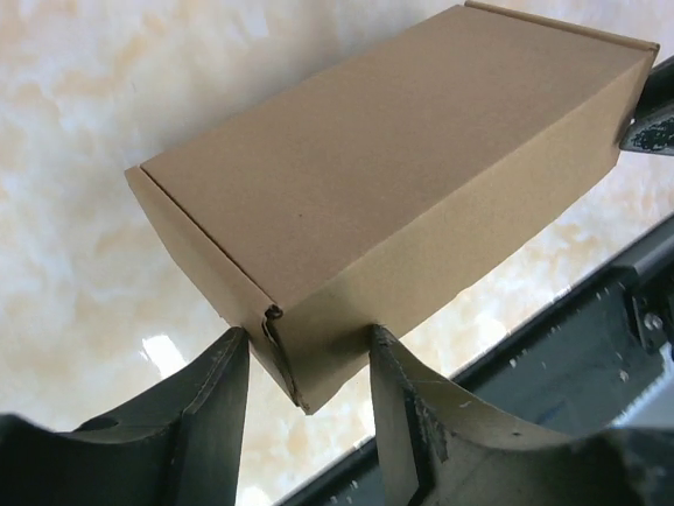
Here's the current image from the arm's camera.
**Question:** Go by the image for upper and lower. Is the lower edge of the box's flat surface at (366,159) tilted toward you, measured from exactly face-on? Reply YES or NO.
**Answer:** YES

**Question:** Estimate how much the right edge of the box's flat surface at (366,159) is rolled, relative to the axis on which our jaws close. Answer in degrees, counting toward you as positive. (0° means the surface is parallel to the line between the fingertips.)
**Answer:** 6

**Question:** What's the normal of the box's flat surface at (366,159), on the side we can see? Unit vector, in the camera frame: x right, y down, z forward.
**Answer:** (-0.08, -0.67, -0.74)

